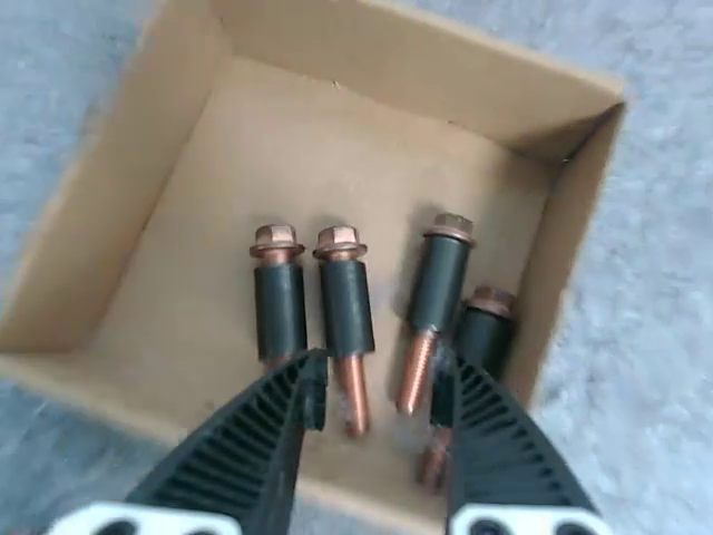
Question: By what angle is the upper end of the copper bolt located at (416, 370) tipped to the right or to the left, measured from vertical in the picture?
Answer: To the right by 14 degrees.

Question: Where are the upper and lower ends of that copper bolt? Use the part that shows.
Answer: (427, 328) and (405, 414)

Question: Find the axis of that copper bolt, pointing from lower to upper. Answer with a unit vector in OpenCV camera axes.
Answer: [0.27, -0.96, 0.10]

